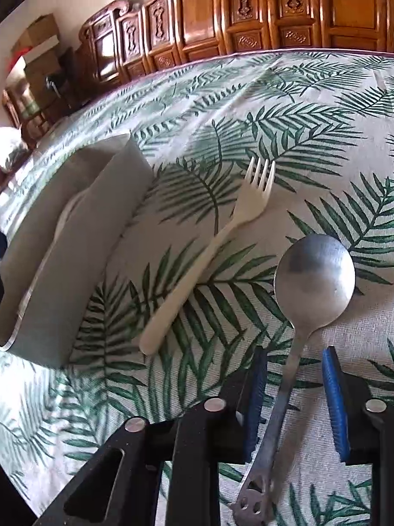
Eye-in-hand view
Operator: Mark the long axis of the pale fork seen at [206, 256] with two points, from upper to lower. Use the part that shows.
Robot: [280, 166] and [143, 353]
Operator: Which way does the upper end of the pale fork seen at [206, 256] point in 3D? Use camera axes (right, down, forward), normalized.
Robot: x=0.57, y=-0.77, z=0.29
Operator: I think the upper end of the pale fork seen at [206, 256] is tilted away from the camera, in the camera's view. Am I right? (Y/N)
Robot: Y
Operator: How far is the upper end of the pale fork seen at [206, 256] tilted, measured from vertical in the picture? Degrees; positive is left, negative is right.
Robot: -36
